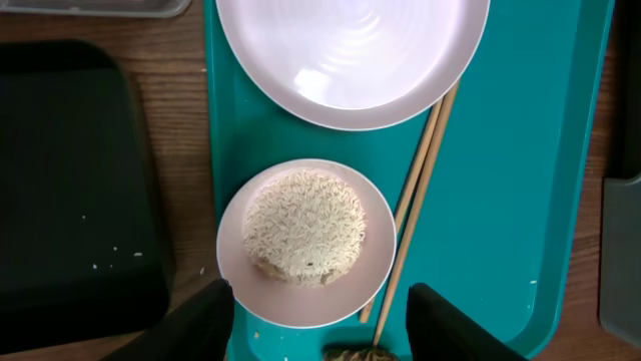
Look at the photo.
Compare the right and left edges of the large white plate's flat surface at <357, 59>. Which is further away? Right
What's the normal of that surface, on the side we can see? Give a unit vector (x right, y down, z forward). x=0.14, y=0.18, z=-0.97
